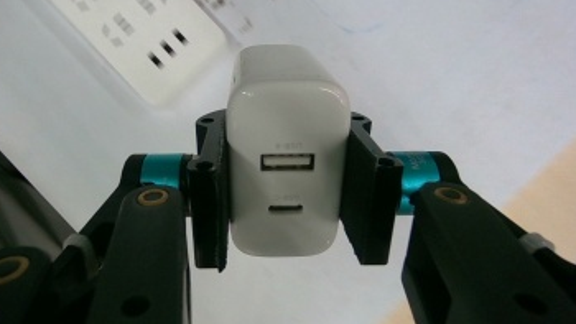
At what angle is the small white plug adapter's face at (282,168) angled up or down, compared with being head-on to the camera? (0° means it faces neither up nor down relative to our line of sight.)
Down by 24°
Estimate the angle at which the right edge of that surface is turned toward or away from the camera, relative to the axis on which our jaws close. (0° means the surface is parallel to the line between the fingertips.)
Away by 1°
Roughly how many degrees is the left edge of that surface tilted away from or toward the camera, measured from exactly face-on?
Toward by 7°
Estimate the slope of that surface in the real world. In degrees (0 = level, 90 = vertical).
20°
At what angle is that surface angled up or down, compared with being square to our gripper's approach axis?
Down by 2°
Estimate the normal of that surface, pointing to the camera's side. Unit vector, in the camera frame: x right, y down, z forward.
(0.13, 0.39, -0.91)
